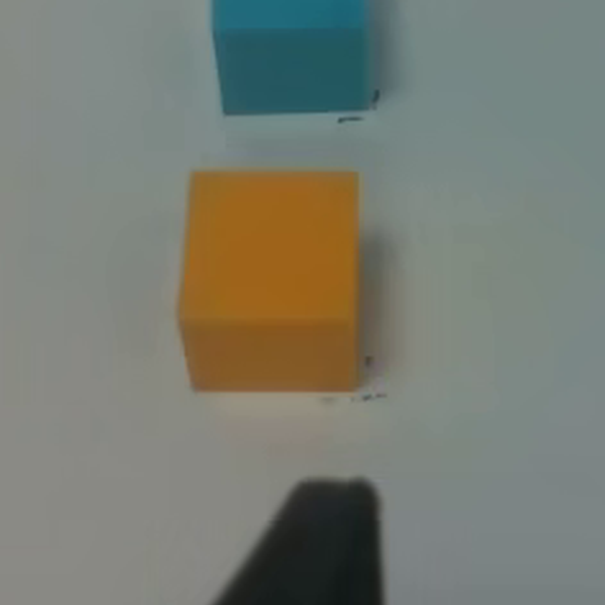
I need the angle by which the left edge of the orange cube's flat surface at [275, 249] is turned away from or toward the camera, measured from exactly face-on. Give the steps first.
Normal (right, down, forward): (-0.04, -0.45, -0.89)
Result: away from the camera by 3°

